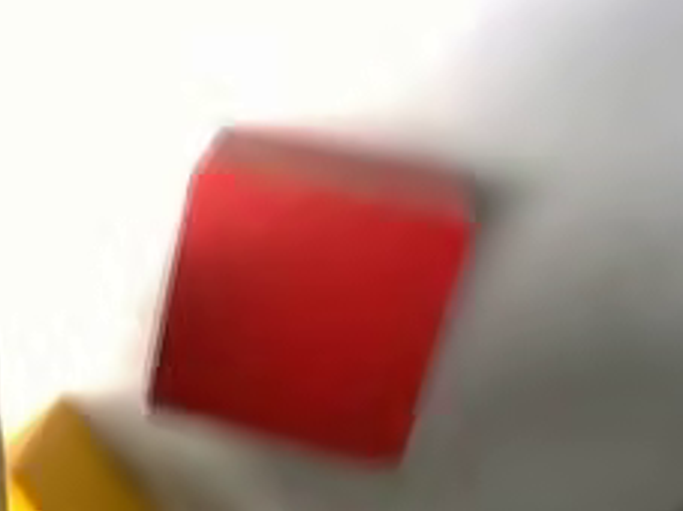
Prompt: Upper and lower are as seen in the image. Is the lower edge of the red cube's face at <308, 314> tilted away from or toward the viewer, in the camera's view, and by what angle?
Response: 17 degrees away from the viewer

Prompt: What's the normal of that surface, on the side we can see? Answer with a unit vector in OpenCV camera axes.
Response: x=-0.03, y=0.25, z=-0.97

